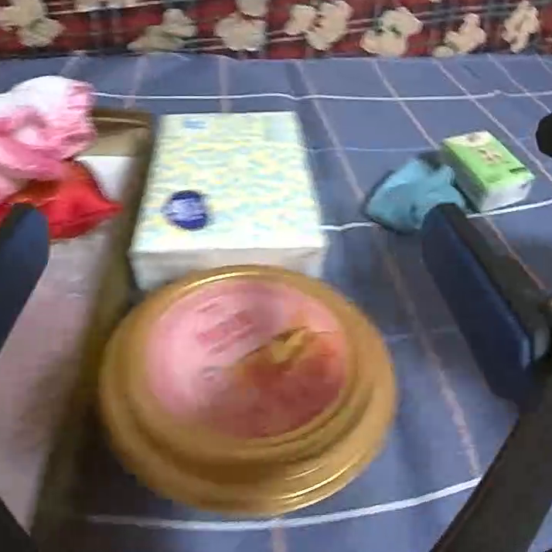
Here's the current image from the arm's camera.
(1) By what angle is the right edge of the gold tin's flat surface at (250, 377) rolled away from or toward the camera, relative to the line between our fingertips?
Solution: 0 degrees
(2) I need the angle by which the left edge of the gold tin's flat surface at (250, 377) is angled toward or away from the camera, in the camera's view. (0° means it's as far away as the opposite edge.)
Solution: 2 degrees toward
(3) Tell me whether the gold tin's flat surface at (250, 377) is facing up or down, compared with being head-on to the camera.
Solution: Up
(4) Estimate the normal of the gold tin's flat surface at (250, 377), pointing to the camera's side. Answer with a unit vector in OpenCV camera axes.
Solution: [0.06, -0.65, -0.75]
